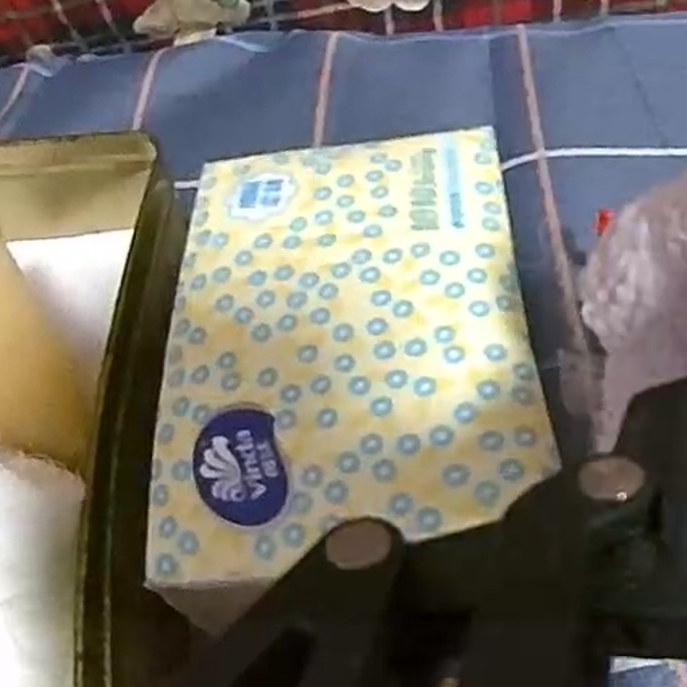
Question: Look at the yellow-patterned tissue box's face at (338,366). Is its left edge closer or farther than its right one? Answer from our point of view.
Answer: farther

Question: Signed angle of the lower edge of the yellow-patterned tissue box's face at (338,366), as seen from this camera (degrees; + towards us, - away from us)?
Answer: 36

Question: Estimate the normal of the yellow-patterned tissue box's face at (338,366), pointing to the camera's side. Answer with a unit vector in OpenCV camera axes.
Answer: [-0.23, -0.59, -0.77]

